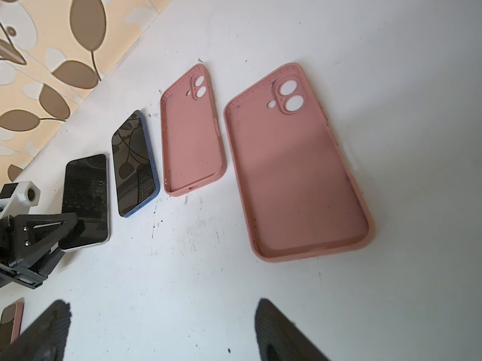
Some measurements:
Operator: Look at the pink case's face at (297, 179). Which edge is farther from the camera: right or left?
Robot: the left edge
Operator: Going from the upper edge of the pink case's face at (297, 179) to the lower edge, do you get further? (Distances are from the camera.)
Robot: no
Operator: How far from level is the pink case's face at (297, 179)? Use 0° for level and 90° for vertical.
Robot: 1 deg
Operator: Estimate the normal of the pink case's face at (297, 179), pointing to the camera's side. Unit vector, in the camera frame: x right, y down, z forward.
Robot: x=-0.43, y=-0.33, z=-0.84
